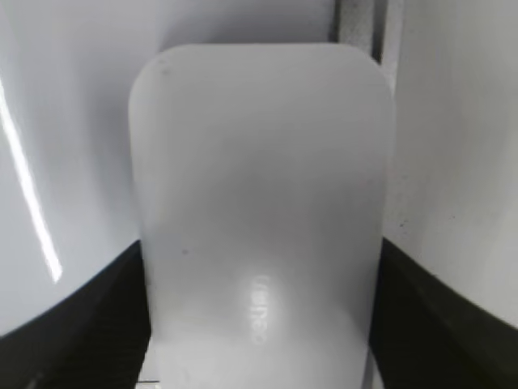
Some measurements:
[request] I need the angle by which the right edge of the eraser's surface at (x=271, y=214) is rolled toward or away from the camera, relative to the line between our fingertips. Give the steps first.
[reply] Normal (right, down, forward): x=0.02, y=0.33, z=-0.95
Line between the fingertips: x=1.00, y=-0.01, z=0.02
Result: 0 degrees
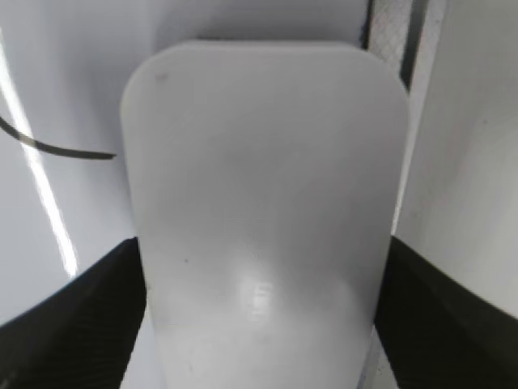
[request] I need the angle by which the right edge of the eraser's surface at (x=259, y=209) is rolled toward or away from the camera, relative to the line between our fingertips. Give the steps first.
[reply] Normal (right, down, forward): x=0.00, y=0.47, z=-0.88
Line between the fingertips: x=1.00, y=-0.01, z=0.02
Result: 1 degree toward
